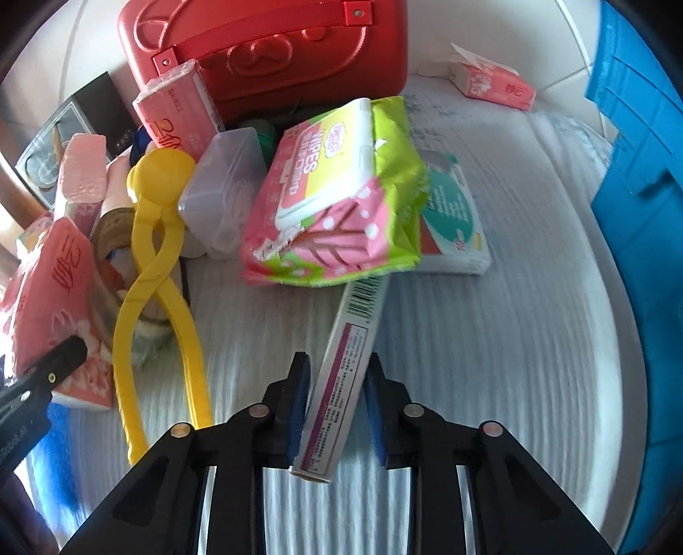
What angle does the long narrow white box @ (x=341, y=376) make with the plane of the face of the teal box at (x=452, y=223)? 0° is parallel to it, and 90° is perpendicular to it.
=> 1 degree
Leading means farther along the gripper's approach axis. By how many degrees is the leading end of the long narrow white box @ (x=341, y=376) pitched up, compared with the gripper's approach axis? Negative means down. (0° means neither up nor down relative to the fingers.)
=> 50
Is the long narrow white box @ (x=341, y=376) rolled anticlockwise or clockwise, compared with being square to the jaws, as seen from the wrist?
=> clockwise
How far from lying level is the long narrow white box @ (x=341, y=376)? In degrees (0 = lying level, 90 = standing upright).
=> 1 degree
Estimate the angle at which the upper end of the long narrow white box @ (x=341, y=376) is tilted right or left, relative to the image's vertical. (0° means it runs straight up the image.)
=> right by 16 degrees
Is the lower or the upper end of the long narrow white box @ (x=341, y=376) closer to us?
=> lower
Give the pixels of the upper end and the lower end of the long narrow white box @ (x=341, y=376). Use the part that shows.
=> (x=370, y=269) and (x=309, y=480)
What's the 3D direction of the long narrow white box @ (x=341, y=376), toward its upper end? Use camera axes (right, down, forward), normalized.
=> (0.27, -0.84, 0.46)
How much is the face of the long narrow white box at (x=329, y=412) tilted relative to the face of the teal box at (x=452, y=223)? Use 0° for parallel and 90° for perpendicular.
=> 7 degrees
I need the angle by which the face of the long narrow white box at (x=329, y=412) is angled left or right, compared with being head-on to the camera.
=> right by 3 degrees
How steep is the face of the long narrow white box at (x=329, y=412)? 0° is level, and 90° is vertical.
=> 10 degrees
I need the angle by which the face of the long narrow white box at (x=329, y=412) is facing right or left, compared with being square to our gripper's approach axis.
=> right by 5 degrees
